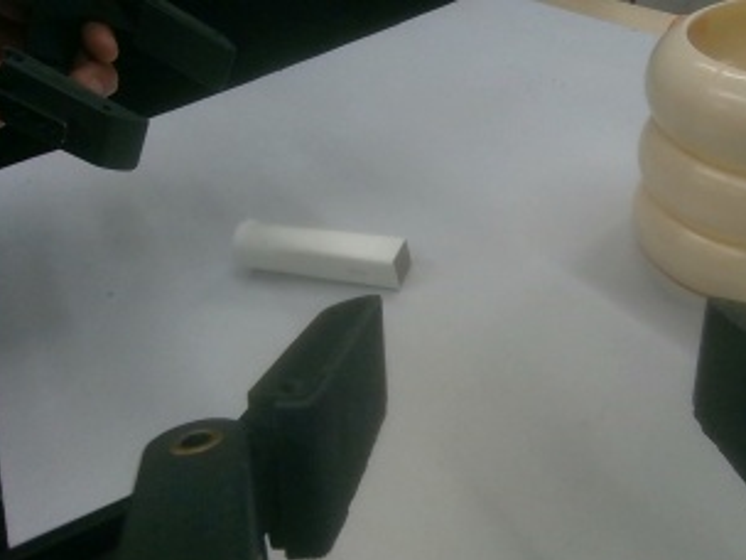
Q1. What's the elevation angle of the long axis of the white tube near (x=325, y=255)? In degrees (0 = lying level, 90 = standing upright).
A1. 4 deg

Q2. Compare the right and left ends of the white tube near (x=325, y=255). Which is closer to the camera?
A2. right

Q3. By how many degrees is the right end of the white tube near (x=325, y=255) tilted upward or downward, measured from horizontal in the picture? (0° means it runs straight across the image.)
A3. 8 deg down

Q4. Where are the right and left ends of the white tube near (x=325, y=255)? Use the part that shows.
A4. (x=410, y=266) and (x=233, y=242)

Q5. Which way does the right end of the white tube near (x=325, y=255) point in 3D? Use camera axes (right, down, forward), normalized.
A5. x=0.92, y=0.13, z=-0.38

